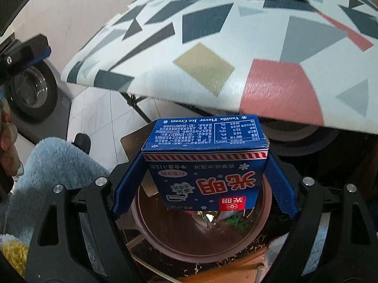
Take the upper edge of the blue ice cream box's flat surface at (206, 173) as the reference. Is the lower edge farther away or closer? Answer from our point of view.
farther away
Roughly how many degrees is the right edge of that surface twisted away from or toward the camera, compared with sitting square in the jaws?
toward by 2 degrees
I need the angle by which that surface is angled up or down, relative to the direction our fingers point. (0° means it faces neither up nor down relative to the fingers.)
down by 8 degrees
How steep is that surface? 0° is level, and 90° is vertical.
59 degrees
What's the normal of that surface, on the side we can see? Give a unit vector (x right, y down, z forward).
x=-0.12, y=0.57, z=-0.81
